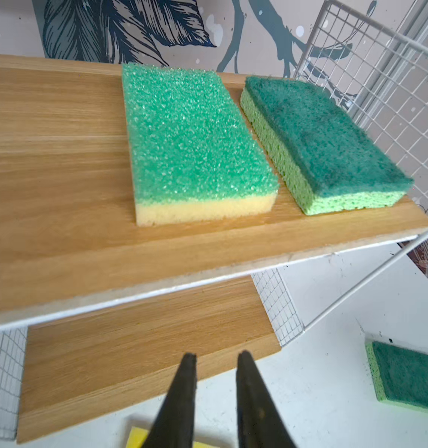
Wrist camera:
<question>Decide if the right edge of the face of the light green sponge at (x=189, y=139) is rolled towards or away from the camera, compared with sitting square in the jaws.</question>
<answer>Away from the camera.</answer>
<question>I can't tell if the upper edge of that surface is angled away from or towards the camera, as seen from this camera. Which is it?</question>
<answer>Away from the camera.</answer>
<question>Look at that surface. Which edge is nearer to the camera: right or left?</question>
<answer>The left edge.</answer>
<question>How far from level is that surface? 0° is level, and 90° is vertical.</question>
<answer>2°.</answer>
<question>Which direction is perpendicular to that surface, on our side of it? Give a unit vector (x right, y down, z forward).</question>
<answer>x=0.19, y=-0.59, z=-0.78</answer>
